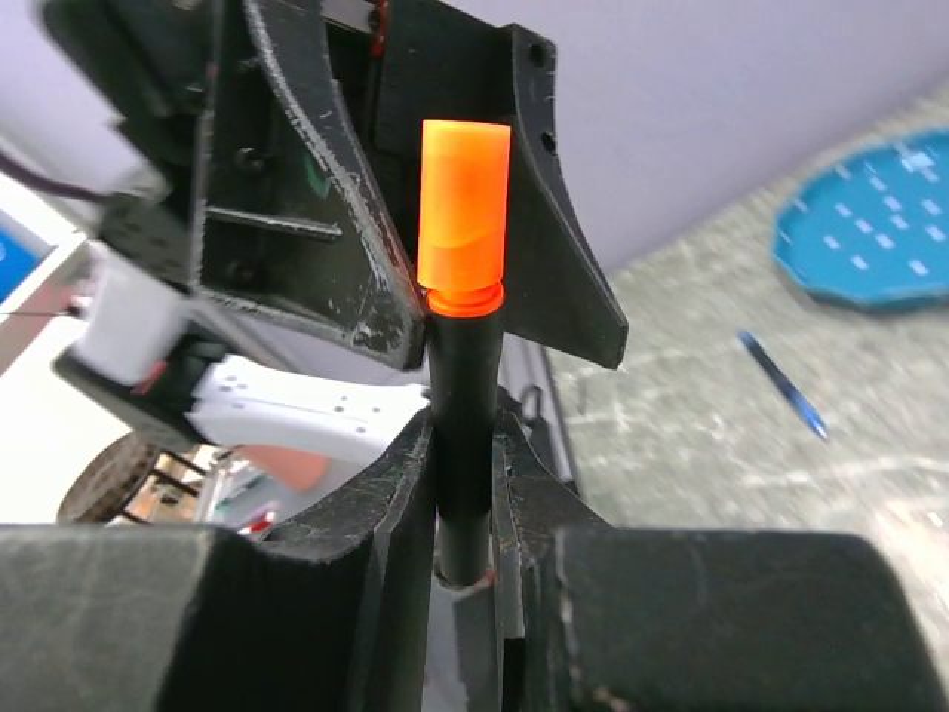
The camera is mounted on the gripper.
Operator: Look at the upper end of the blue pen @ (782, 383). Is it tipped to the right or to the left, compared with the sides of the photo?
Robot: Left.
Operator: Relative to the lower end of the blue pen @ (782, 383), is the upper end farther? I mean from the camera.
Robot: Yes.
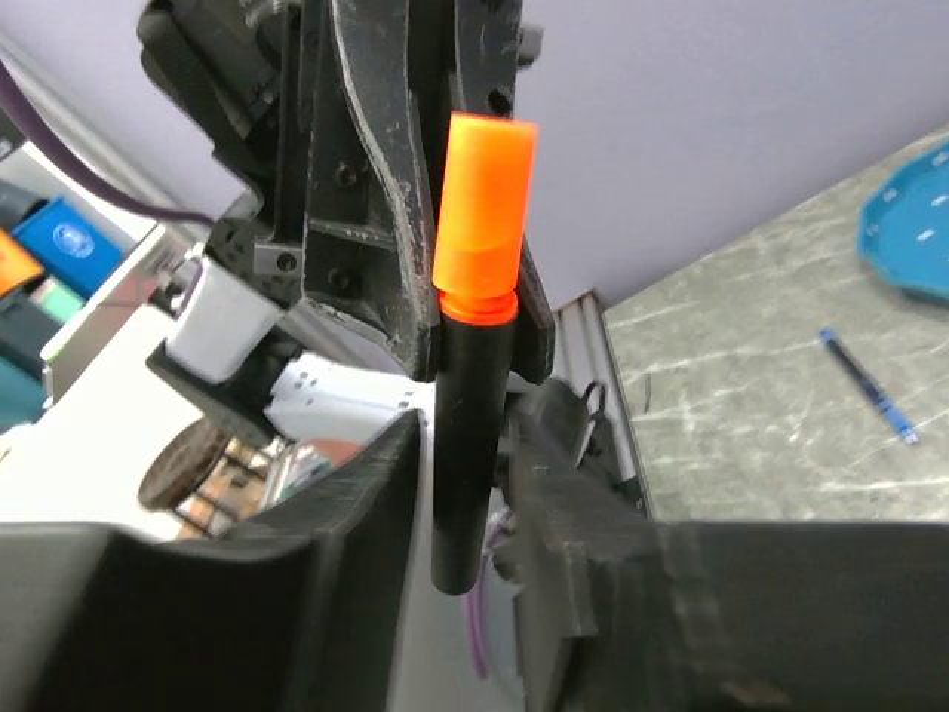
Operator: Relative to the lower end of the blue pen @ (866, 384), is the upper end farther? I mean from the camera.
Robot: Yes.
